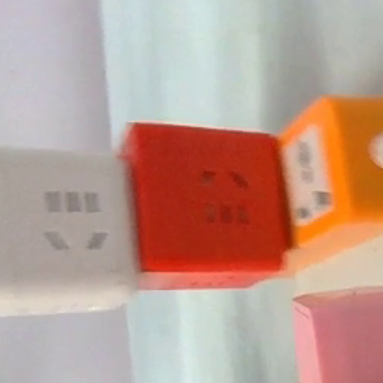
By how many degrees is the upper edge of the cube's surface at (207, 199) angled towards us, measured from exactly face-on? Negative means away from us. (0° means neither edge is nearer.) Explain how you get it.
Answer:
Normal (right, down, forward): x=0.23, y=-0.26, z=-0.94
Result: -15
